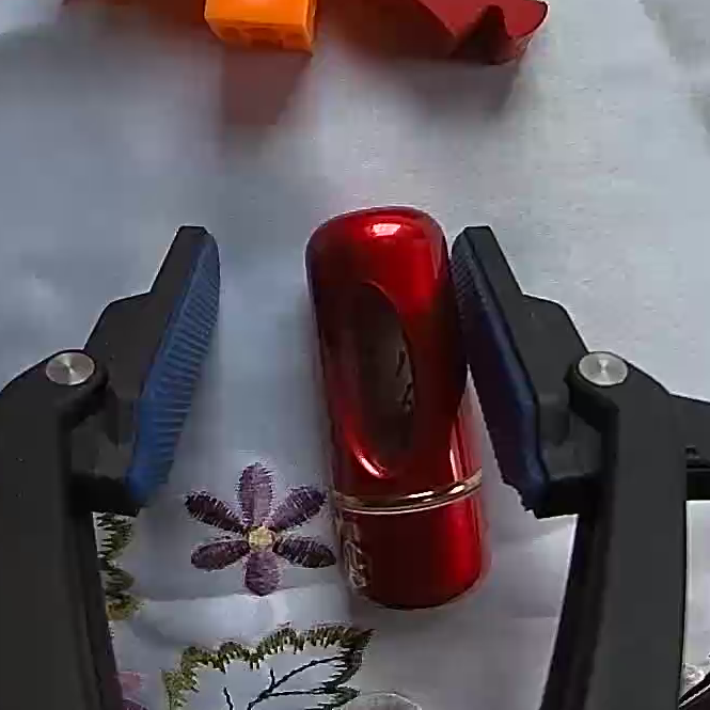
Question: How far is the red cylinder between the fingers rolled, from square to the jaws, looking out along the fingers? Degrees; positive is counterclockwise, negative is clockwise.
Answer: 6

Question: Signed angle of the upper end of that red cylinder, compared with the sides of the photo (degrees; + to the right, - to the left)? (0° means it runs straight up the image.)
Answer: -5

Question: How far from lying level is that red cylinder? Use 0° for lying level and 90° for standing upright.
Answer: 6 degrees.

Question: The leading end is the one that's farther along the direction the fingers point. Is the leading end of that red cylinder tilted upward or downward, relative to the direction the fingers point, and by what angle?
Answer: Upward by 52 degrees.

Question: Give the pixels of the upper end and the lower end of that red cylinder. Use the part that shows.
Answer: (378, 207) and (416, 609)

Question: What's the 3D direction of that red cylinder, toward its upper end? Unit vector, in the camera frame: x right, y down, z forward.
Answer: [-0.09, -0.99, -0.04]

